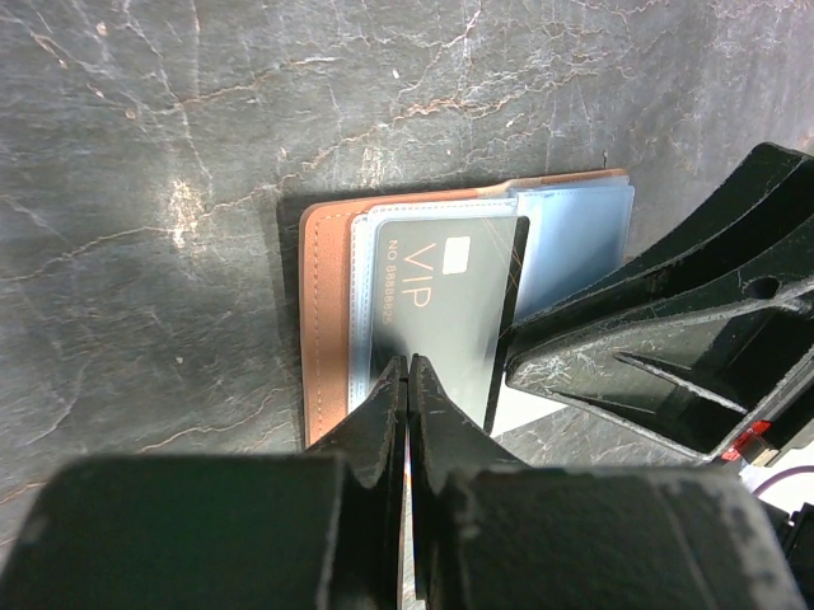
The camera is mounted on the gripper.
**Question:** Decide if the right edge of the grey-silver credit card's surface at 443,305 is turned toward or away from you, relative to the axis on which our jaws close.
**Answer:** Away.

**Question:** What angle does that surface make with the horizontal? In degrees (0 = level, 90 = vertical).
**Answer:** 9 degrees.

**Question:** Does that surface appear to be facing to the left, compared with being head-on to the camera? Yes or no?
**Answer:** No.

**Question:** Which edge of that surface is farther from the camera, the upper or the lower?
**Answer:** Lower.

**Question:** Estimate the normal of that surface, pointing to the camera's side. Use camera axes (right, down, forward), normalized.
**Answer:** x=0.52, y=0.35, z=-0.78

